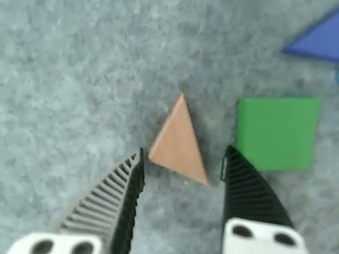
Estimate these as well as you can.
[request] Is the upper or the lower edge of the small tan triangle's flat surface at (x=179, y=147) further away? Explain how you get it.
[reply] Normal (right, down, forward): x=0.09, y=0.22, z=-0.97
Result: the lower edge
